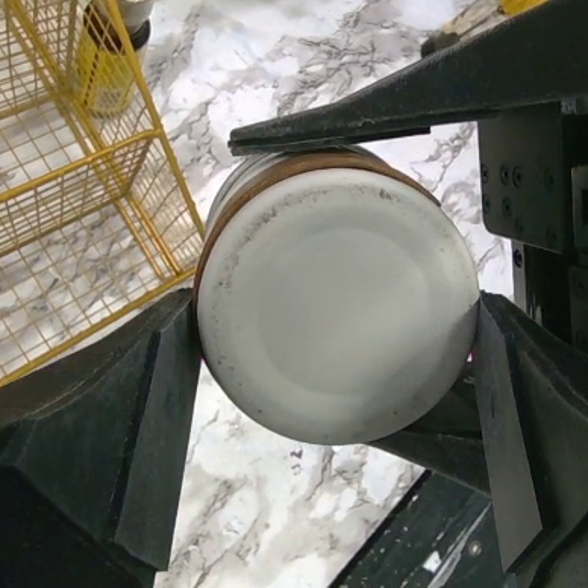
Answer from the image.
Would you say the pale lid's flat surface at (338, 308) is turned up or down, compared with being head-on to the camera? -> down
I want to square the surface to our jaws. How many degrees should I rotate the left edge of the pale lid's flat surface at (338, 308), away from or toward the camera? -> turn it away from the camera by 10 deg
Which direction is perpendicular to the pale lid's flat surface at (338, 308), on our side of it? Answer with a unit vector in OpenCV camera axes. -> x=0.06, y=0.24, z=-0.97
